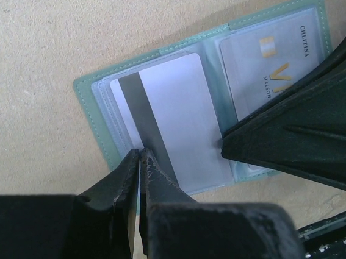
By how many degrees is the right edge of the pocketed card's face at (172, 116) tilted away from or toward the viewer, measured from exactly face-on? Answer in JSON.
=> {"direction": "away", "degrees": 7}
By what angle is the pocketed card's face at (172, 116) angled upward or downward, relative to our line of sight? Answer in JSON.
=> {"direction": "down", "degrees": 16}
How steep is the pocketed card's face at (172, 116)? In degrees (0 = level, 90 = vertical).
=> 8°
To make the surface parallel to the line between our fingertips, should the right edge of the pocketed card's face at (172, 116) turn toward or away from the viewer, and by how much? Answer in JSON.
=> {"turn": "toward", "degrees": 1}
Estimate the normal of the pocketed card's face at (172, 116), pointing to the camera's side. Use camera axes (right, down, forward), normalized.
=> (0.11, 0.32, -0.94)
